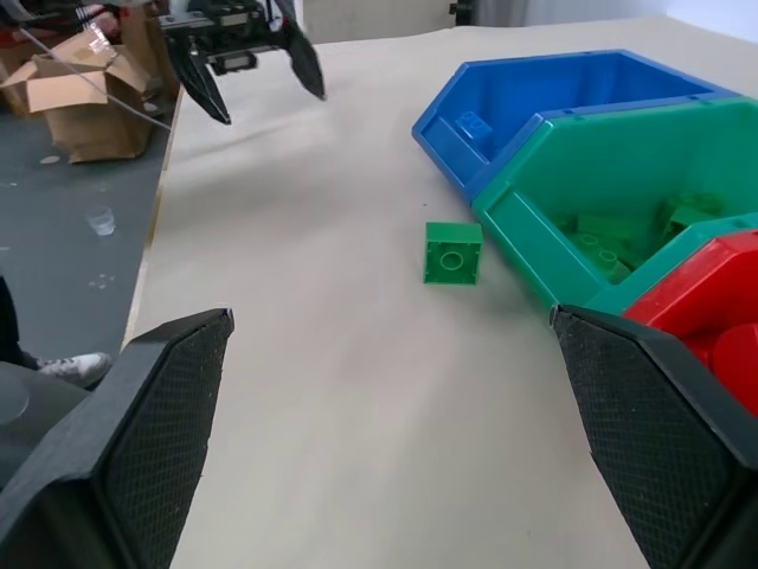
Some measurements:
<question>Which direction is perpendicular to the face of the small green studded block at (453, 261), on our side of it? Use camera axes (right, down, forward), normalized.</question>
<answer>(-0.12, 0.68, -0.73)</answer>
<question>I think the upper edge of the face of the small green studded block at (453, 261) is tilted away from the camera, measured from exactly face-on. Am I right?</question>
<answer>no</answer>
